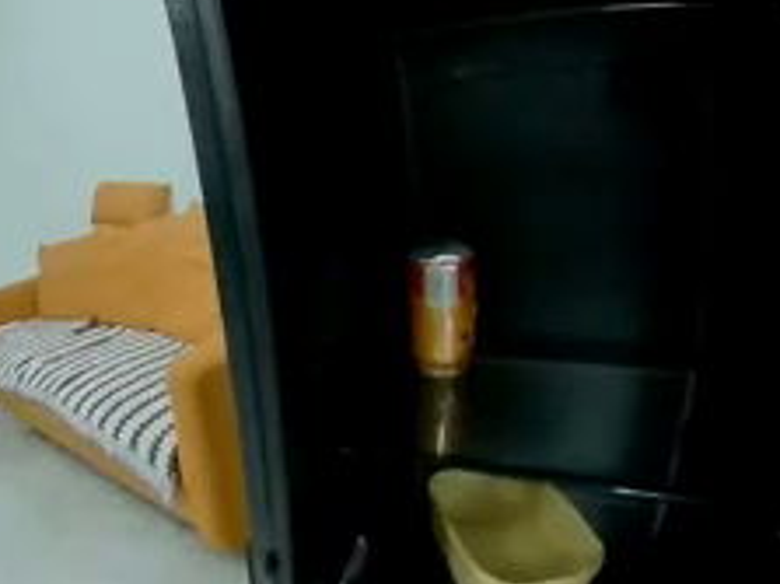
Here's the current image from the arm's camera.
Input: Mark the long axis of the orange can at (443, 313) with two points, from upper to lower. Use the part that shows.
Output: (441, 246) and (442, 379)
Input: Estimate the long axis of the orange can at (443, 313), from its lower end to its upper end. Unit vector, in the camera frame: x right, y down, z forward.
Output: [-0.05, -0.96, -0.27]
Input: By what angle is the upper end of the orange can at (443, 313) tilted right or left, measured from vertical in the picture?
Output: 0 degrees
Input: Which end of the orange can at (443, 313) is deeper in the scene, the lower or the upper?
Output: the lower end
